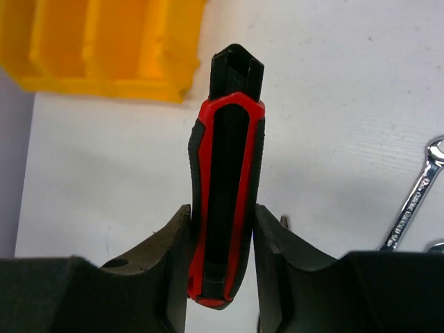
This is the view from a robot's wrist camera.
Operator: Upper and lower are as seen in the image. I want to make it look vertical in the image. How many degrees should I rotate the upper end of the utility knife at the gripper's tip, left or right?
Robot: turn it left by 5 deg
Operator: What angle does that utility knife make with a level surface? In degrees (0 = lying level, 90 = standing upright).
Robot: 14 deg
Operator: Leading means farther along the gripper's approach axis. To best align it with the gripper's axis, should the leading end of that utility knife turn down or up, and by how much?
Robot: turn it down by 60 deg
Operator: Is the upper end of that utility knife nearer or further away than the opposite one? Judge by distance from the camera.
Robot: nearer
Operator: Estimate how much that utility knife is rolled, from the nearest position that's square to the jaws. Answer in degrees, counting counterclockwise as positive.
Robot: -6
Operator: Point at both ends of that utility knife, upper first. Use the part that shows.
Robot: (236, 44) and (214, 309)
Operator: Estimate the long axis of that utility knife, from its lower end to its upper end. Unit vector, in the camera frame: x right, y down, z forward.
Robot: x=0.08, y=-0.95, z=-0.30
